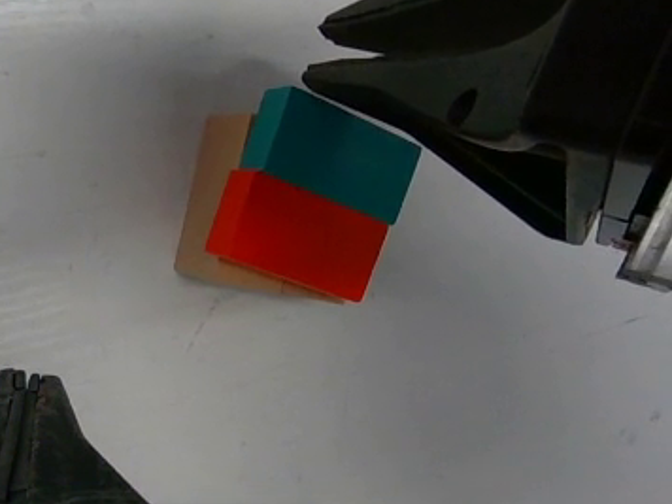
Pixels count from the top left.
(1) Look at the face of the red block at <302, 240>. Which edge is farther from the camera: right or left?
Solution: Right
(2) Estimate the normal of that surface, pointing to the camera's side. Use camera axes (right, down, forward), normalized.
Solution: x=0.62, y=0.14, z=-0.77
